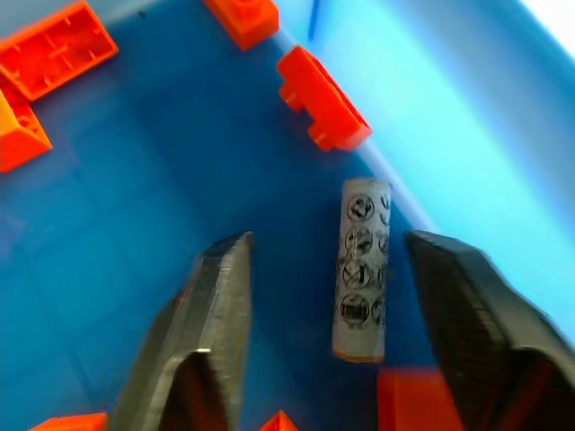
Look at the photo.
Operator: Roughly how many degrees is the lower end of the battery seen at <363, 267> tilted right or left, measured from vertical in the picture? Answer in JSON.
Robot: {"direction": "left", "degrees": 2}
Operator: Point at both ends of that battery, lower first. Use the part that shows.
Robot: <359, 362> and <366, 178>
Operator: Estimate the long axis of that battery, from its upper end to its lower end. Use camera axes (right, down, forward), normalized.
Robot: x=-0.08, y=0.97, z=-0.23
